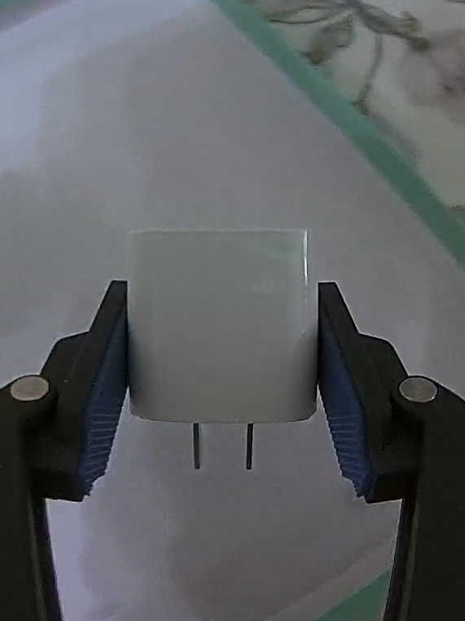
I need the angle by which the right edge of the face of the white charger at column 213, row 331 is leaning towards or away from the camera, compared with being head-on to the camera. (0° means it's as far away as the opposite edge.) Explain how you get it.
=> Normal (right, down, forward): x=-0.04, y=0.08, z=-1.00
Result: Towards by 5 degrees
